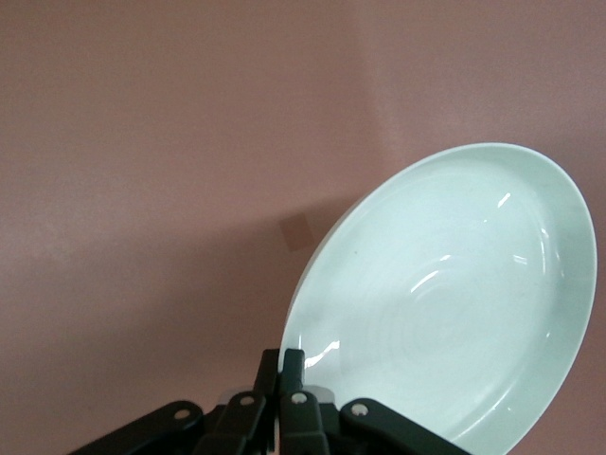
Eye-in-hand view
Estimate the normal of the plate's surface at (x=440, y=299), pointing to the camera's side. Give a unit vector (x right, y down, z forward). [0.28, 0.30, -0.91]
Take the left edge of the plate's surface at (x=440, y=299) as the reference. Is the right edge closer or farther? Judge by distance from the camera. farther
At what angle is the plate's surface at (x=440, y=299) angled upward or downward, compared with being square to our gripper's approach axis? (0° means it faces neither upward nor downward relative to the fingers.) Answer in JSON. {"direction": "down", "degrees": 14}
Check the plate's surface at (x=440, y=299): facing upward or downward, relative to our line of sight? down
